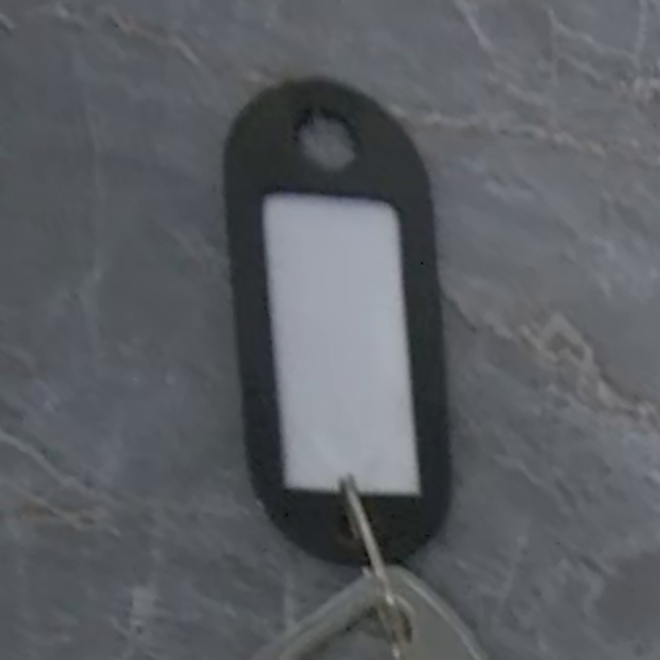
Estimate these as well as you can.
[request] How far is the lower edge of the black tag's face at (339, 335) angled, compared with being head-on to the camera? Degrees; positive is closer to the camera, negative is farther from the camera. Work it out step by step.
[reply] Normal (right, down, forward): x=-0.04, y=-0.44, z=-0.90
Result: 26
